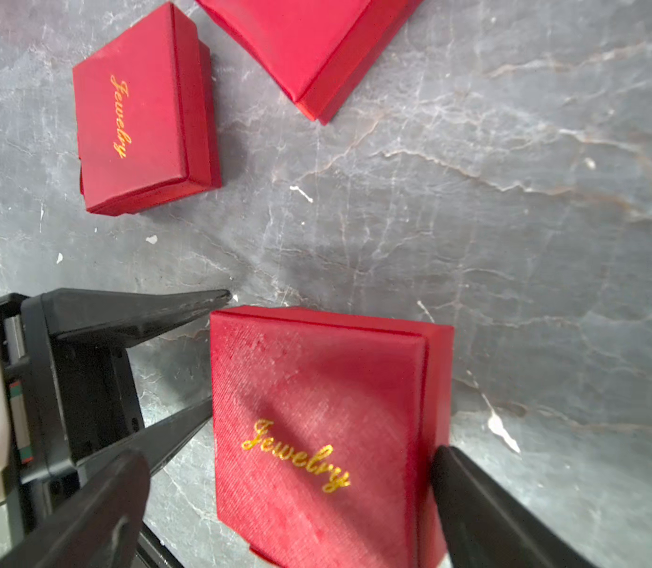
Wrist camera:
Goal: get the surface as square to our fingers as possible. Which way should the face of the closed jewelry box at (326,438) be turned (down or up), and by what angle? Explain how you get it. Normal (right, down, forward): [-0.45, 0.06, -0.89]
Fingers: [-0.09, -0.45, 0.89]
Result: turn it down by 22°
